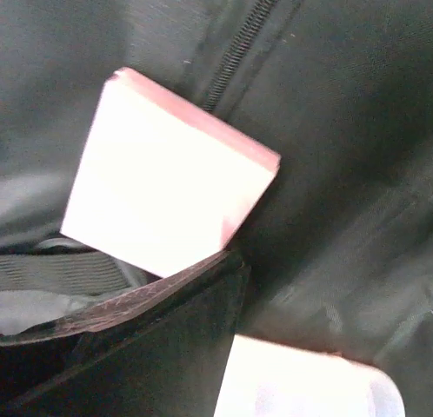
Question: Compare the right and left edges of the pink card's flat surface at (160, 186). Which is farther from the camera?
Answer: The left edge

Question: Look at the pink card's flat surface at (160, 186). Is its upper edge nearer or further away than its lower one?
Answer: Nearer

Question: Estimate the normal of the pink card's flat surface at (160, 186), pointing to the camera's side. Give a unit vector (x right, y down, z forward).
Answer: x=-0.35, y=0.58, z=-0.74

